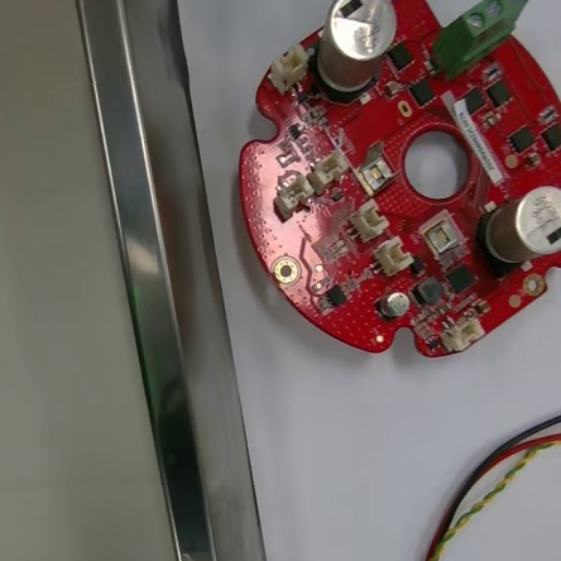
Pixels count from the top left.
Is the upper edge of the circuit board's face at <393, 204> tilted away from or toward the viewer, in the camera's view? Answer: Away
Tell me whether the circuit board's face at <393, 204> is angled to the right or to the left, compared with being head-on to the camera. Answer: Right
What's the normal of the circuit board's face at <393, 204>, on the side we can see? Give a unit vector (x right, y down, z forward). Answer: [0.12, -0.16, -0.98]
